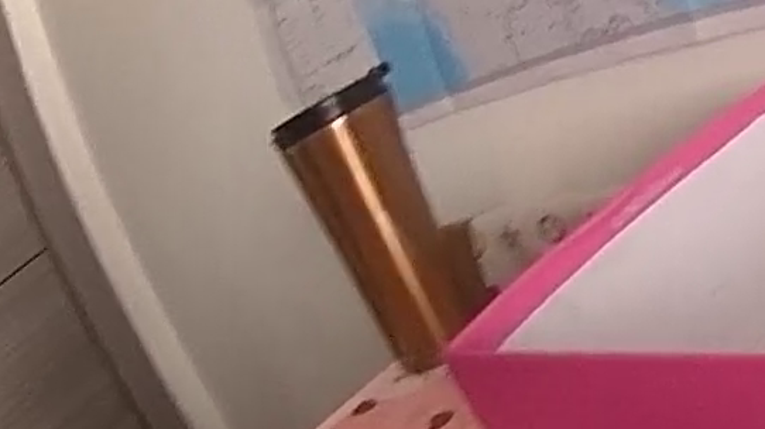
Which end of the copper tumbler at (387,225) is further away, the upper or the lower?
The lower end.
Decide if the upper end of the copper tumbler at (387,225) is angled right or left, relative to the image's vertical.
Left.
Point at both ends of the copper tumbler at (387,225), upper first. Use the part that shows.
(325,94) and (455,355)
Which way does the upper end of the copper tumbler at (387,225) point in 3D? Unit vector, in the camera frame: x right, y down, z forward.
x=-0.46, y=-0.86, z=-0.23
